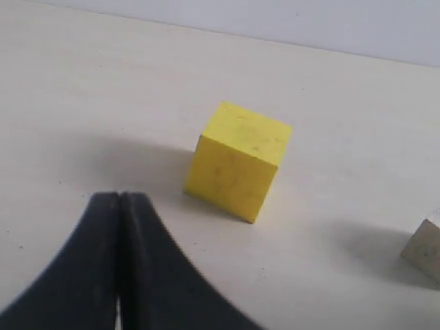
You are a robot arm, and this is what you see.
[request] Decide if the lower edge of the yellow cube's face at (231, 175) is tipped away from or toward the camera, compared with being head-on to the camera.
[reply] Away from the camera.
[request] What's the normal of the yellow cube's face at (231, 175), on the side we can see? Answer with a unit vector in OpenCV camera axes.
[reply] (-0.29, 0.58, -0.76)
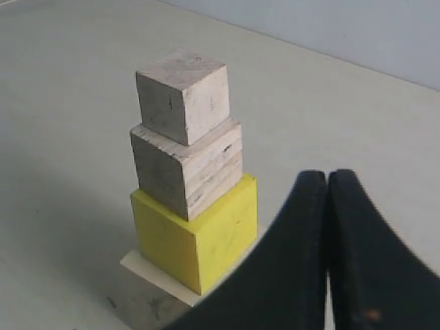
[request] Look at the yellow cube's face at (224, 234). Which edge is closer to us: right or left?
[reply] The left edge.
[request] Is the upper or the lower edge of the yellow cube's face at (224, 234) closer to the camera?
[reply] The upper edge.
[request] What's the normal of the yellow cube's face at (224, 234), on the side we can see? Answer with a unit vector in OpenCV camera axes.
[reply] (0.74, 0.40, -0.54)
